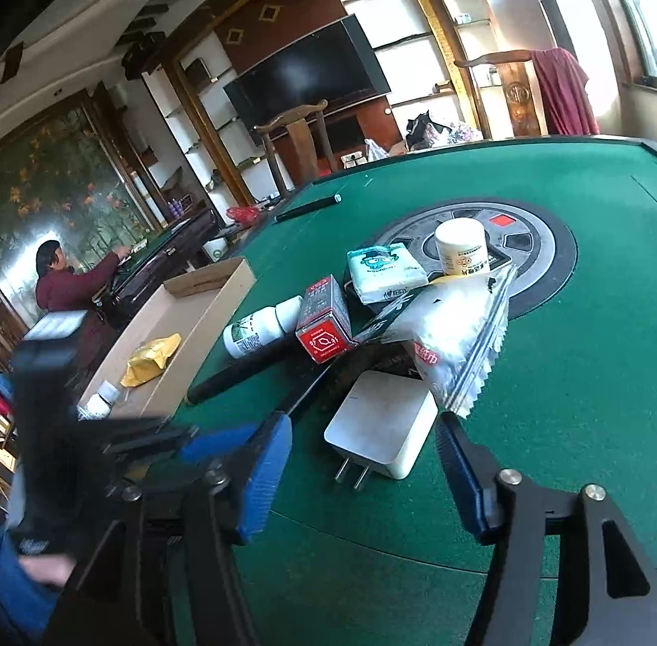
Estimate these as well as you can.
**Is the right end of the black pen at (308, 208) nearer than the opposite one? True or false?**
true

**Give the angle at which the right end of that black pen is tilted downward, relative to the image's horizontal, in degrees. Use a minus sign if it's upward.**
-19

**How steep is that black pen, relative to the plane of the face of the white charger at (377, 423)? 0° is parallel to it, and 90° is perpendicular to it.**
1 degree

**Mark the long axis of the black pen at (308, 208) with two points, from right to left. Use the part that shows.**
(341, 197) and (275, 220)

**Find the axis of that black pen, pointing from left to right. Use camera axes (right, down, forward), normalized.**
(0.84, -0.09, -0.53)

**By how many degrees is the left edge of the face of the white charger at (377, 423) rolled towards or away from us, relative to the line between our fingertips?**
away from us by 21 degrees

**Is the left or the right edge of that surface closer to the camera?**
the right edge

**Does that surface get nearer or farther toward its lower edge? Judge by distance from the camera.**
nearer

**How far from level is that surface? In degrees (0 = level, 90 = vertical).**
1 degree

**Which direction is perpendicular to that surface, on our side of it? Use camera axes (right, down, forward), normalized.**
(-0.42, -0.69, -0.59)

